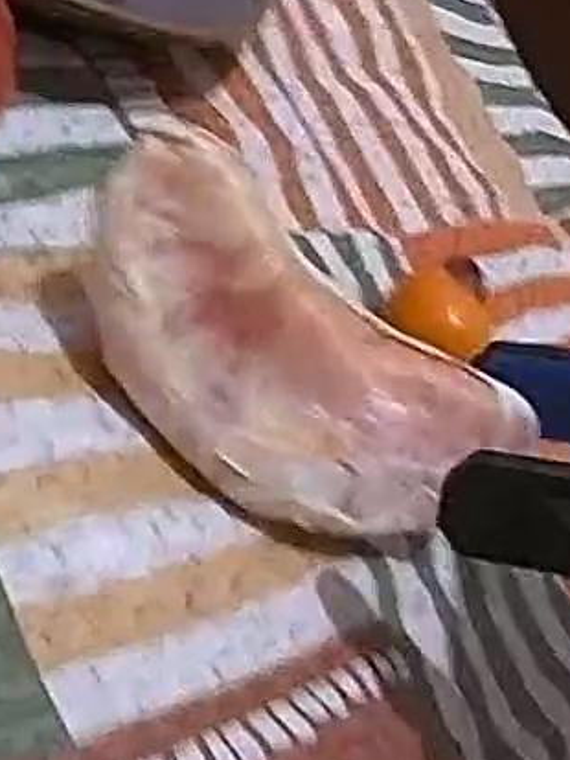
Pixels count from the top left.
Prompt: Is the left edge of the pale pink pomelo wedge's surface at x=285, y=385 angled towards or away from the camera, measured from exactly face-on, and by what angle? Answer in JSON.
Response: {"direction": "towards", "degrees": 10}

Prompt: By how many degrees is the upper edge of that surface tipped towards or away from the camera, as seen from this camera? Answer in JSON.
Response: {"direction": "towards", "degrees": 5}

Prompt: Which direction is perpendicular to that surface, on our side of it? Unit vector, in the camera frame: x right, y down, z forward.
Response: x=0.17, y=0.08, z=-0.98

